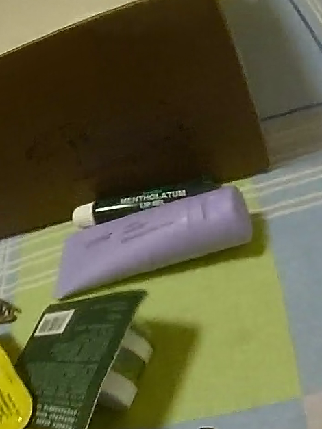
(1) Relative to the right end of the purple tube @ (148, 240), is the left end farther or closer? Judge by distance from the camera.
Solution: Farther.
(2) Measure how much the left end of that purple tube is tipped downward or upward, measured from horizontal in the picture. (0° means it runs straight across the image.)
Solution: 17 degrees down.
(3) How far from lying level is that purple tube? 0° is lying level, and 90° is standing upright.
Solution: 12 degrees.
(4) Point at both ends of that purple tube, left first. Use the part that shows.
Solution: (48, 271) and (248, 210)
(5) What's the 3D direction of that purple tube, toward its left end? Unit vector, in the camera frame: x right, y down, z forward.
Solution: [-0.85, 0.28, 0.45]
